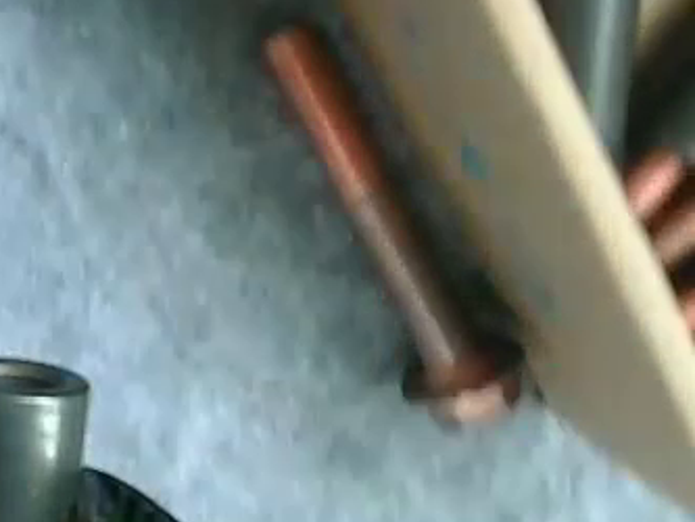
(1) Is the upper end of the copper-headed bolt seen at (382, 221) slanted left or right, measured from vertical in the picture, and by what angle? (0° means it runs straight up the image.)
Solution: Left by 27 degrees
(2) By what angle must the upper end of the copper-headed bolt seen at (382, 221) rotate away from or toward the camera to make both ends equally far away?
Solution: Turn it away from the camera by 20 degrees
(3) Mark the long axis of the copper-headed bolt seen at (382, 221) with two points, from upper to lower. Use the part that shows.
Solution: (285, 27) and (483, 422)
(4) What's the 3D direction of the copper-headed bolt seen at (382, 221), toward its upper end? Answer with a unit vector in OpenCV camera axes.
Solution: x=-0.42, y=-0.84, z=-0.35
